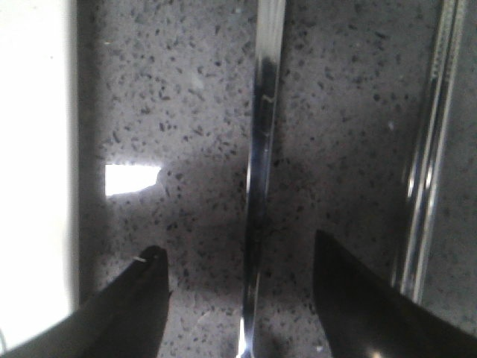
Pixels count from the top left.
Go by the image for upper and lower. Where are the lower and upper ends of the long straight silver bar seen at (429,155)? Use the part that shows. (409,300) and (450,0)
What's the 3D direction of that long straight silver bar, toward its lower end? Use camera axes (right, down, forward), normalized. x=-0.04, y=0.98, z=0.21
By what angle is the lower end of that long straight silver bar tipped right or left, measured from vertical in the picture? Left by 8°
